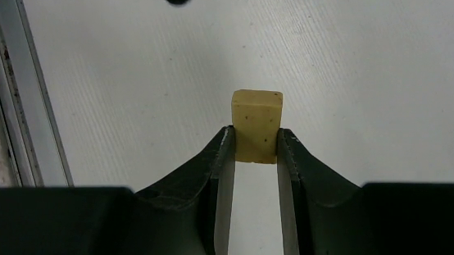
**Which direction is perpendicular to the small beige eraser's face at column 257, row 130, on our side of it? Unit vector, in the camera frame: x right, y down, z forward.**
(-0.19, 0.63, -0.75)

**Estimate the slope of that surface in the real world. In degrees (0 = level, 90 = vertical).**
45°

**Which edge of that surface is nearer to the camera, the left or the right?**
The right edge

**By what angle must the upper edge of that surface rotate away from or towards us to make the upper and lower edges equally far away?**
Turn it 40° away from us

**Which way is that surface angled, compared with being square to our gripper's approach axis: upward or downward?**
Upward

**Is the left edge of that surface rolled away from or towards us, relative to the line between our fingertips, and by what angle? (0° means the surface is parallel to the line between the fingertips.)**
7° away from us

